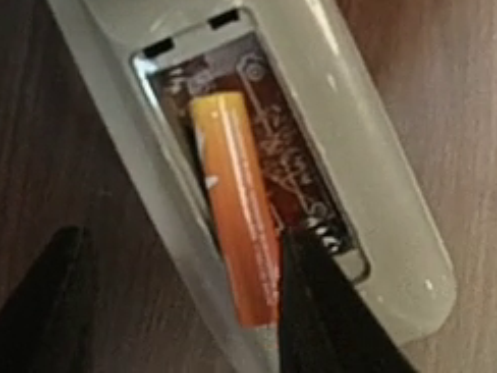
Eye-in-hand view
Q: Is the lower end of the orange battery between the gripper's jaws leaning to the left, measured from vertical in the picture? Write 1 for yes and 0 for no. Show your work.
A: Ends: lower x=265, y=324; upper x=215, y=94
Result: 0
